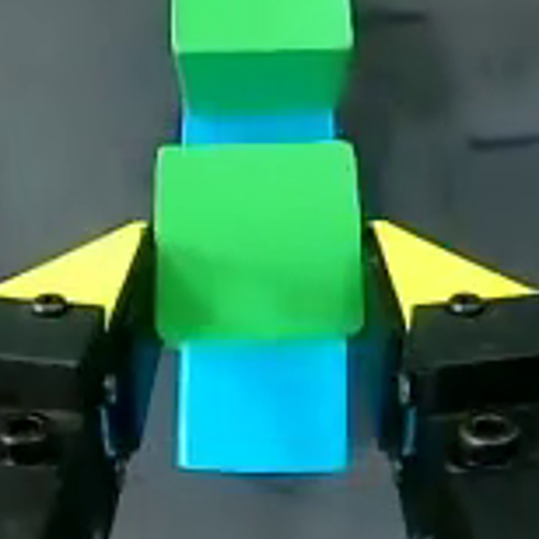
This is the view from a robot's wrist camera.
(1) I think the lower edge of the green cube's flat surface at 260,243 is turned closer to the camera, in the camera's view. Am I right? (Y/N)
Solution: Y
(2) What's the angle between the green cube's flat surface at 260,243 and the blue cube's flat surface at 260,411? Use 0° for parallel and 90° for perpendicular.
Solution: 2 deg
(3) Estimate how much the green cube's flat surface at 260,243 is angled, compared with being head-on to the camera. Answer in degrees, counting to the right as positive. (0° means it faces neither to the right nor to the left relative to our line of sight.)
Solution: 0
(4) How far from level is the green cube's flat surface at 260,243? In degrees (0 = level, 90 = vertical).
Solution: 1 deg
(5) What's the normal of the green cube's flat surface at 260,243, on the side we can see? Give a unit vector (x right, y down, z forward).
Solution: [0.01, -0.15, -0.99]
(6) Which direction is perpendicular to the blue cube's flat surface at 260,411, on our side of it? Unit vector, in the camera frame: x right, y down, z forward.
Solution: [-0.01, -0.13, -0.99]
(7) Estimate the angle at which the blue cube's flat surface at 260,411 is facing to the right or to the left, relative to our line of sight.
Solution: left by 1 deg
